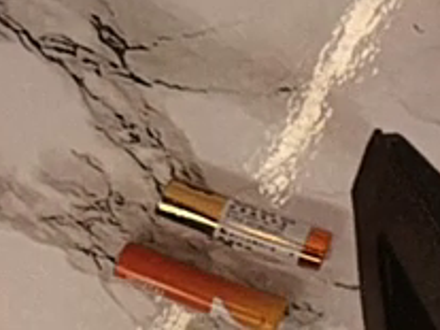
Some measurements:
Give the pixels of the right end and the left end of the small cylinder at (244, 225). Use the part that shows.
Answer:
(327, 252) and (162, 195)
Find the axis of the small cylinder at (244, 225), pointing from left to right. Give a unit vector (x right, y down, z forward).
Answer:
x=0.93, y=0.35, z=-0.10
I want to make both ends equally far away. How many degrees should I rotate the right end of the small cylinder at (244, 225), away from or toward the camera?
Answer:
Turn it away from the camera by 2°
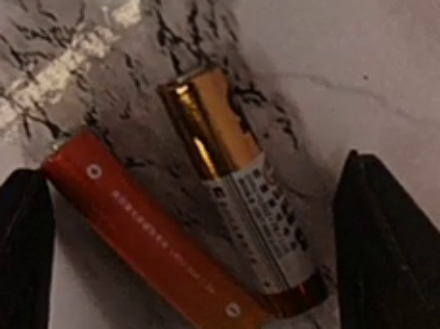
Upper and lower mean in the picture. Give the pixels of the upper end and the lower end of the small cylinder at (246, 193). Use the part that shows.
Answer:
(186, 75) and (309, 309)
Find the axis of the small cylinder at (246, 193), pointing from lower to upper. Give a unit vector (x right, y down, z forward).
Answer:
x=-0.44, y=-0.86, z=-0.26
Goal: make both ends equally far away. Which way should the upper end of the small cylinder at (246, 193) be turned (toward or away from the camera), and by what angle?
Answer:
Turn it away from the camera by 19°
